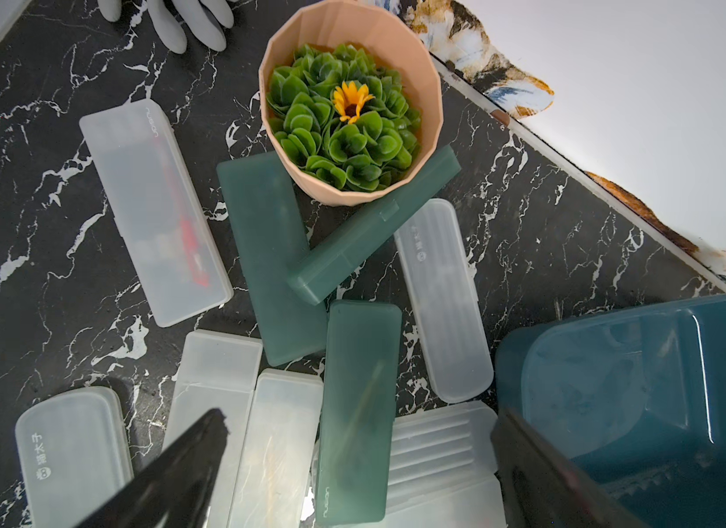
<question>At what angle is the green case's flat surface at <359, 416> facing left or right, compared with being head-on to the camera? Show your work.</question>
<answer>Normal (right, down, forward): x=0.21, y=-0.07, z=-0.97
Result: 13° right</answer>
